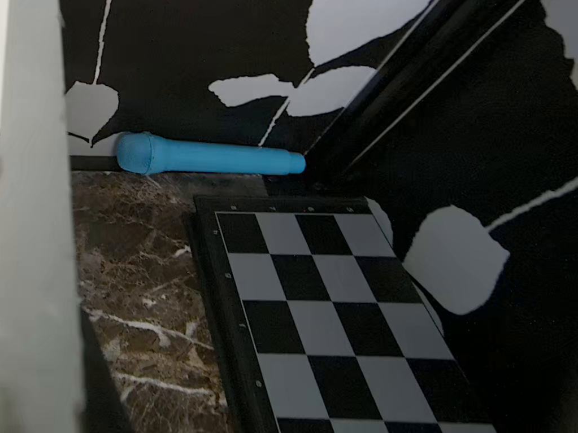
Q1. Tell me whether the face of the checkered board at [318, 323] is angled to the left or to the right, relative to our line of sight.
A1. to the right

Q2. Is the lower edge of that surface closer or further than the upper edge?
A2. closer

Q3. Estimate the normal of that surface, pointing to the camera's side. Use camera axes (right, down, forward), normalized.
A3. [0.44, -0.47, -0.76]

